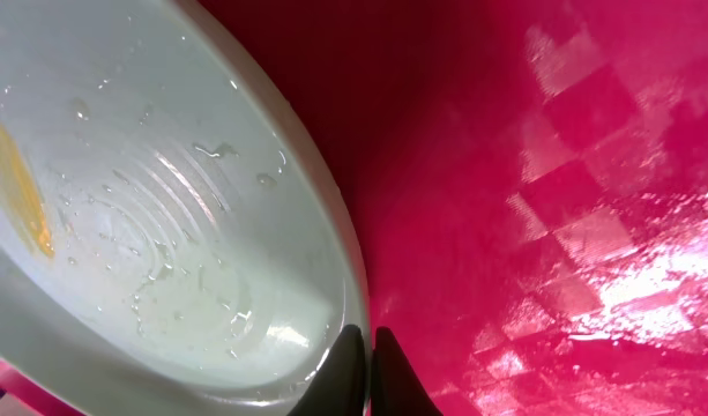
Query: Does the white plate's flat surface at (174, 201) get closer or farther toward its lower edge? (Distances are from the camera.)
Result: farther
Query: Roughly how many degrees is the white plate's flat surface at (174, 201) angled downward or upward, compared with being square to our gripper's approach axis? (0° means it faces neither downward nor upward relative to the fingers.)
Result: 5 deg down
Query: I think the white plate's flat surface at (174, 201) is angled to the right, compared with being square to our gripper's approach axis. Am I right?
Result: nope
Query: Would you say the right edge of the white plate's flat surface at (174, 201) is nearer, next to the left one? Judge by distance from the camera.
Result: yep
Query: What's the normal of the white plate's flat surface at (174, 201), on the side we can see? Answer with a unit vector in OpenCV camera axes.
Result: x=-0.30, y=0.48, z=-0.82
